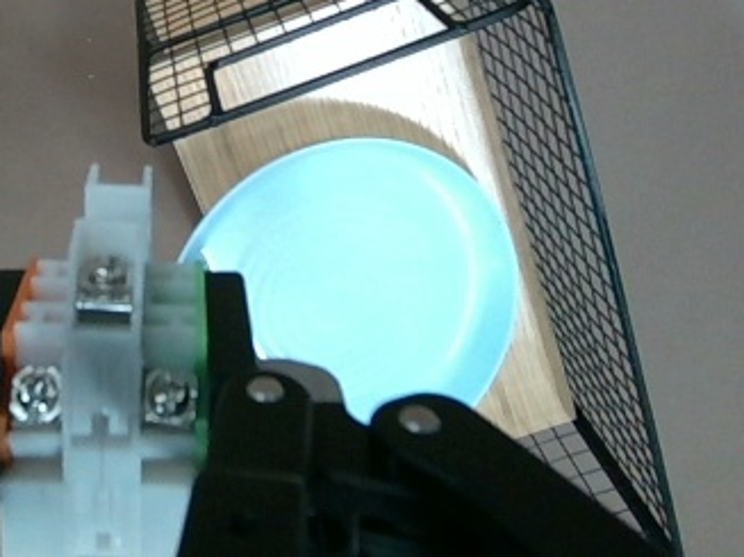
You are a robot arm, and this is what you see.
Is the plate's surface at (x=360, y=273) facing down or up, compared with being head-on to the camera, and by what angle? down by 35 degrees
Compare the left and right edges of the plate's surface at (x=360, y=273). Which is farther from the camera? right
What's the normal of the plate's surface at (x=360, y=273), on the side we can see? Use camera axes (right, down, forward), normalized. [0.23, 0.56, -0.80]
